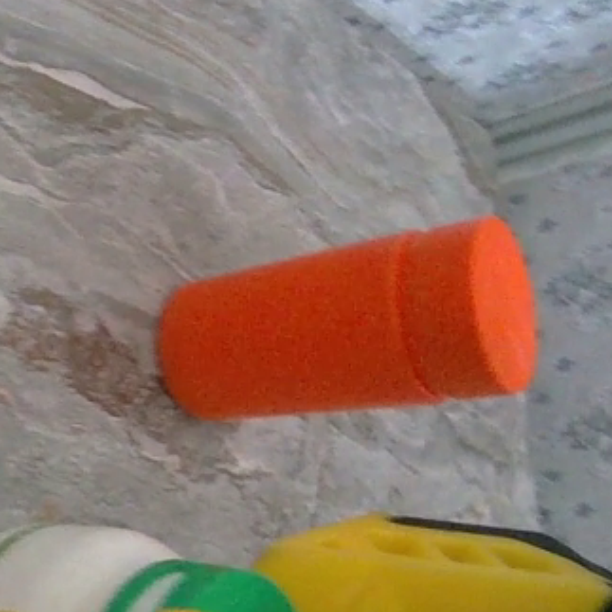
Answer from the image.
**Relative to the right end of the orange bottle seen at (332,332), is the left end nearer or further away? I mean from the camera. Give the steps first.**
Ends: left (156,355); right (534,305)
Axis, right to left (right, down, forward): (-0.86, 0.14, 0.49)
Result: Further away

